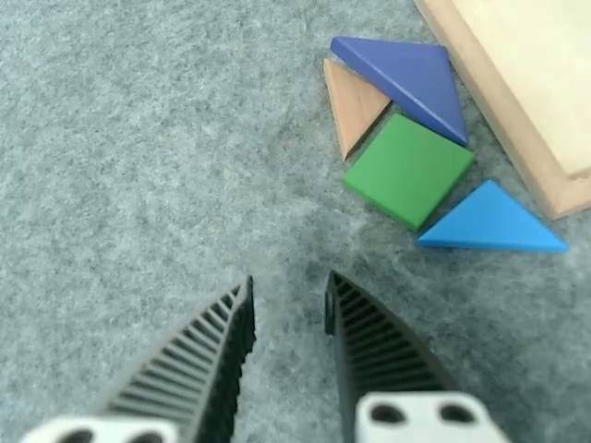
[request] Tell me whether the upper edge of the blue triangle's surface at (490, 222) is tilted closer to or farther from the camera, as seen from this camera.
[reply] farther from the camera
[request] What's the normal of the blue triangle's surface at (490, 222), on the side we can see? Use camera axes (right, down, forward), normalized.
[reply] (-0.15, -0.26, -0.95)
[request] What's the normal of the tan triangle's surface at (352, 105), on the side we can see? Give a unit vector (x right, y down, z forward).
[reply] (-0.13, -0.22, -0.97)
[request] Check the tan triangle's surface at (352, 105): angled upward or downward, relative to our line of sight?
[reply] upward
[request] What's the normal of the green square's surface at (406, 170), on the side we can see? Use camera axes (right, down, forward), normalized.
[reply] (-0.19, -0.25, -0.95)
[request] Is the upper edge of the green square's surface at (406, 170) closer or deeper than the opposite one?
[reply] deeper
